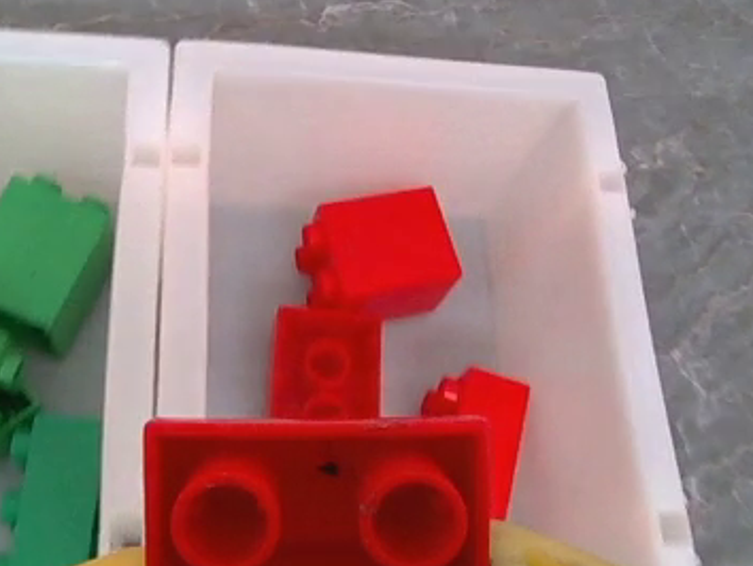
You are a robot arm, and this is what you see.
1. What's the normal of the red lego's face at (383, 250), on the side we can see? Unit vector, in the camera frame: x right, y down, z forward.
(0.23, -0.33, -0.92)
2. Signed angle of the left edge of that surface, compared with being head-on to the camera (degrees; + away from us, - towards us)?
-15
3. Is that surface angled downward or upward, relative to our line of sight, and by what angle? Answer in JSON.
{"direction": "up", "degrees": 22}
